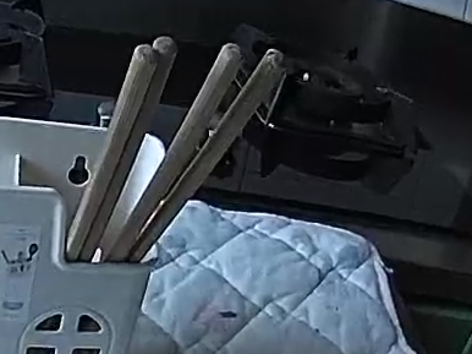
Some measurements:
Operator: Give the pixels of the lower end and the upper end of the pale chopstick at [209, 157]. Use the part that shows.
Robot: [131, 259] and [282, 53]
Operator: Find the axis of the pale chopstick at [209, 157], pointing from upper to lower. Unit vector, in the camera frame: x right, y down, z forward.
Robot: (-0.46, 0.52, 0.72)
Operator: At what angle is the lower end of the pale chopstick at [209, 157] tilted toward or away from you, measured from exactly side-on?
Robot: 48° away from me.
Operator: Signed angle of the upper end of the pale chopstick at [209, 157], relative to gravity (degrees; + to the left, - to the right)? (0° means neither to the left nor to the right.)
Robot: -18
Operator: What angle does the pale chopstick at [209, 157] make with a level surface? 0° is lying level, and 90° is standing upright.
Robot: 61°.
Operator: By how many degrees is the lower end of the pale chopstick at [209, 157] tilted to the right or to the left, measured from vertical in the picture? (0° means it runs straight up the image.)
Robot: 36° to the left.
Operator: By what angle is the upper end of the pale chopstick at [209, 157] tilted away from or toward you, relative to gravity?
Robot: 25° toward me.
